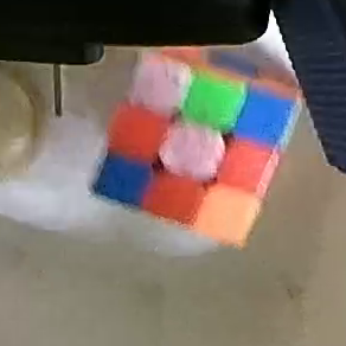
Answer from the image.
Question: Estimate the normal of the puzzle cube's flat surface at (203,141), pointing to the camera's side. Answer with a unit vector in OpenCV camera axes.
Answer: [-0.13, 0.28, -0.95]

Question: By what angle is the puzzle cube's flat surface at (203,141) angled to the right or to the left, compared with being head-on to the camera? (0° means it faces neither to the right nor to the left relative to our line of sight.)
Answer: 5 deg left

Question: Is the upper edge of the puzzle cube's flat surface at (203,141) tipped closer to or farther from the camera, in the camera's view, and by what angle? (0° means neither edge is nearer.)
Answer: 14 deg closer

